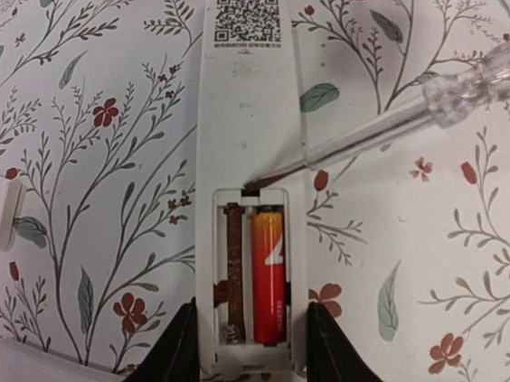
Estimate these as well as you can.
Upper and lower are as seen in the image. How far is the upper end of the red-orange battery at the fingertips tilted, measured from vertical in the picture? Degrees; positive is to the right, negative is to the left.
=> 0
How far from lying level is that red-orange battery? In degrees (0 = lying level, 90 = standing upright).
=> 4°
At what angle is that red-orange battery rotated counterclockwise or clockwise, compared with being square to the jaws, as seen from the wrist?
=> 0°
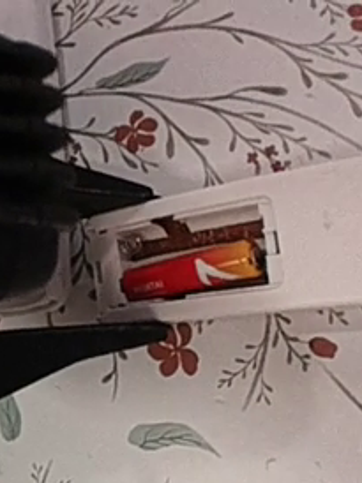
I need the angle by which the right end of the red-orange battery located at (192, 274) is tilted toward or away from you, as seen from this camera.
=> 27° toward
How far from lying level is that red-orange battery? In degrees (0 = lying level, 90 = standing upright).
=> 6°
